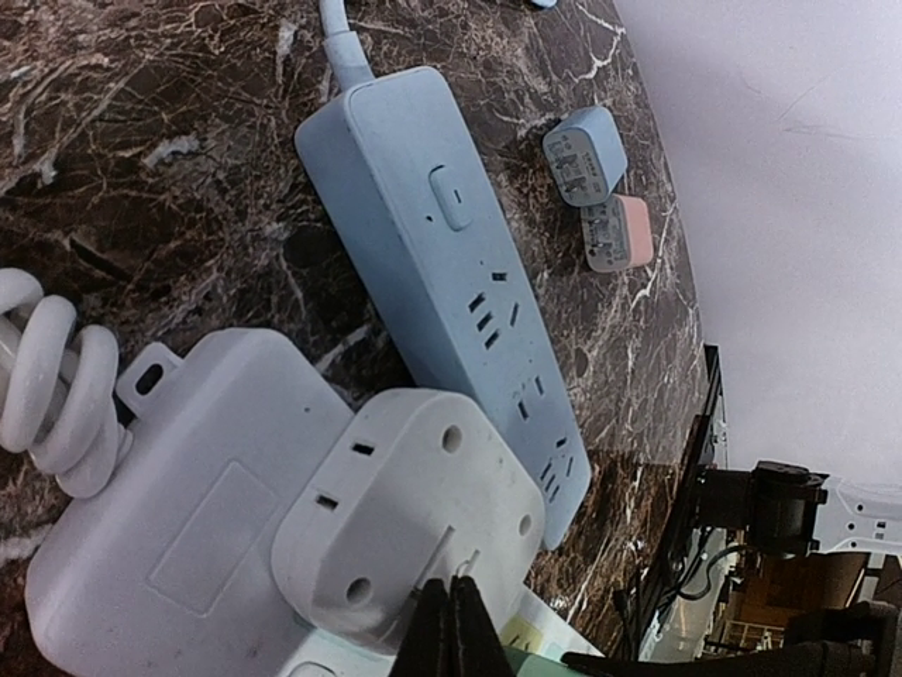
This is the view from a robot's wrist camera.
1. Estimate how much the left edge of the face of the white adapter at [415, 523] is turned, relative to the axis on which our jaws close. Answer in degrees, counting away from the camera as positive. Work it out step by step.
Normal (right, down, forward): (0.72, -0.01, -0.70)
Line between the fingertips: (1.00, -0.02, 0.01)
Result: -45
